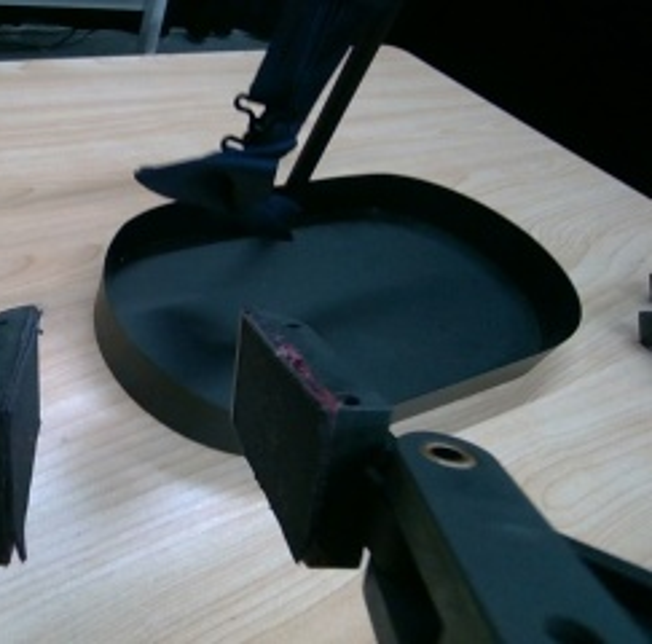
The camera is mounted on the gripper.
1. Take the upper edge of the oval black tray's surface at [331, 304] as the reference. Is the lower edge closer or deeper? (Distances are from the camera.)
closer
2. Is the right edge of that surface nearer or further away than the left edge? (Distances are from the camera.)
further away
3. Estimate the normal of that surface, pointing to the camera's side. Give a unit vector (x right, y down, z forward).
[0.43, -0.65, -0.63]
